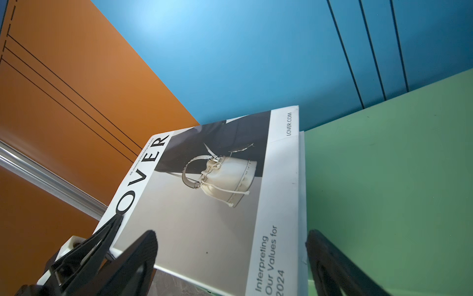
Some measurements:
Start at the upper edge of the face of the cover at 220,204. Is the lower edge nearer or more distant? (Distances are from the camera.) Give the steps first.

Normal (right, down, forward): (-0.41, -0.61, -0.68)
Result: nearer

